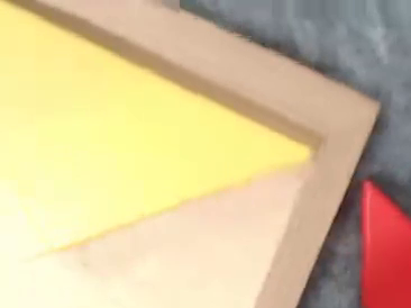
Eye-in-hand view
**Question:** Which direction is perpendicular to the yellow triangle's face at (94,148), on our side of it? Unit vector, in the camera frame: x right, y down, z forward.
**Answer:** [-0.23, 0.03, -0.97]

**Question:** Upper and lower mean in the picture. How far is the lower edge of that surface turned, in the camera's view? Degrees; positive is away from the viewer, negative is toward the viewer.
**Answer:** 3

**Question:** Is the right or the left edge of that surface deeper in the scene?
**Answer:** The left edge

